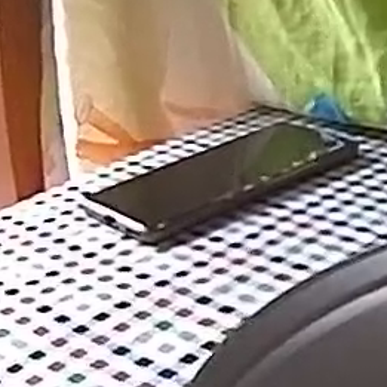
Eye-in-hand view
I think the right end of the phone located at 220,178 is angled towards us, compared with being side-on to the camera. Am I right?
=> No
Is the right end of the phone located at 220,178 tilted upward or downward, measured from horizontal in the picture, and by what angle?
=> 21° upward
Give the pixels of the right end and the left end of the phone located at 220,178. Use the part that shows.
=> 352,129 and 90,230
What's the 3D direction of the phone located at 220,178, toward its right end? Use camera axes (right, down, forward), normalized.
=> x=0.83, y=-0.30, z=0.48
